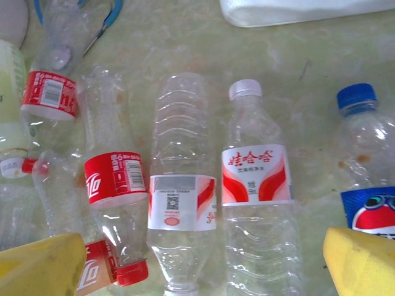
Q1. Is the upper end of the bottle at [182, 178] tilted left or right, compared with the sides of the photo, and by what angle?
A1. right by 1 deg

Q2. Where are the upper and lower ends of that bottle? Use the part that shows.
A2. [183, 72] and [181, 295]

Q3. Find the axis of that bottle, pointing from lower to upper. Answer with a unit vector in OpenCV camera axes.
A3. x=0.00, y=-0.98, z=0.22

